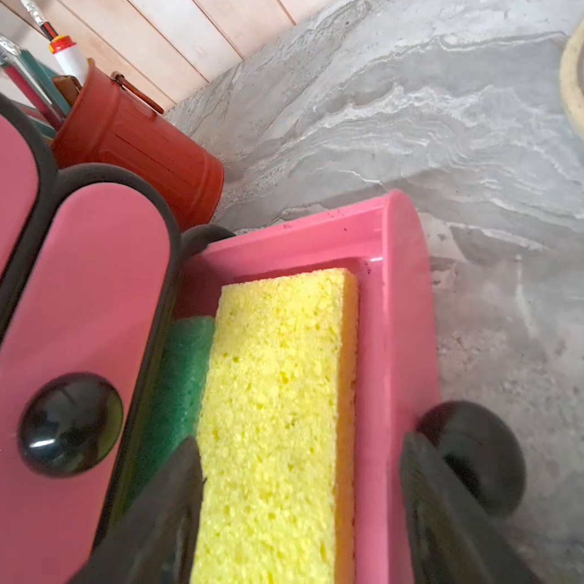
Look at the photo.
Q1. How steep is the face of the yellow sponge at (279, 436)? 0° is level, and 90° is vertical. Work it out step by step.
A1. Normal (right, down, forward): [-0.55, -0.33, -0.77]
Up: [-0.64, -0.31, -0.70]
Result: 6 degrees

